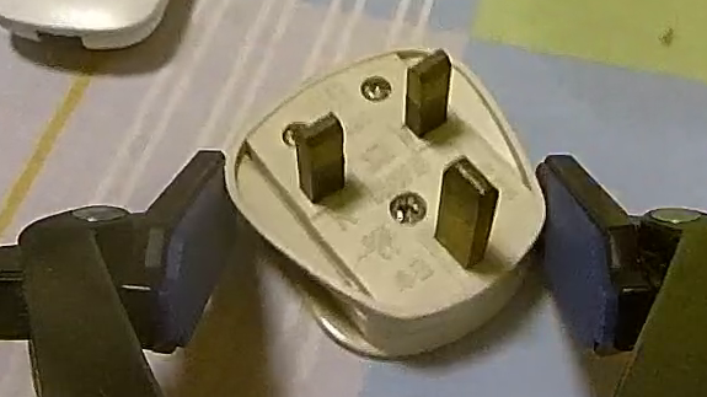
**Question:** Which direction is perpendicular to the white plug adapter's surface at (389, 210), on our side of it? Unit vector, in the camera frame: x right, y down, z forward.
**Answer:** [-0.03, -0.51, -0.86]

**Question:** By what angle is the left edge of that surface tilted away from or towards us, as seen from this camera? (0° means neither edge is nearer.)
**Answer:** 0 degrees

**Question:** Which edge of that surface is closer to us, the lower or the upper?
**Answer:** The lower edge

